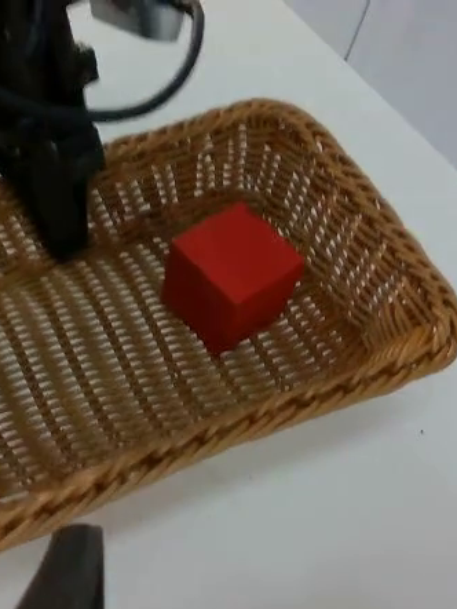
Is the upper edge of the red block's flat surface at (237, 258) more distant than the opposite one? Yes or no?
Yes.

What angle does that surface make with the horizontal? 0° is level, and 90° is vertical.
7 deg.

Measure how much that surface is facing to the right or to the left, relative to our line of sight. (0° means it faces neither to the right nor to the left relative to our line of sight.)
To the right by 13 deg.

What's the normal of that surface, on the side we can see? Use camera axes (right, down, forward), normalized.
x=0.18, y=-0.54, z=-0.82

